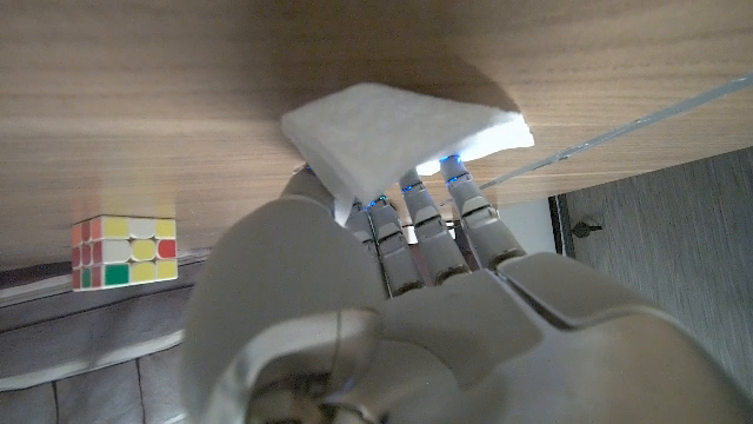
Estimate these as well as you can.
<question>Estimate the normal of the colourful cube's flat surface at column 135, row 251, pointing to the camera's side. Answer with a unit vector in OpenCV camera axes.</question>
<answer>x=0.91, y=-0.14, z=-0.39</answer>
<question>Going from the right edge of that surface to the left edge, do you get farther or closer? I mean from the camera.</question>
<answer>Closer</answer>
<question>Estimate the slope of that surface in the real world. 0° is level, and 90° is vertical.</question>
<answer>89°</answer>
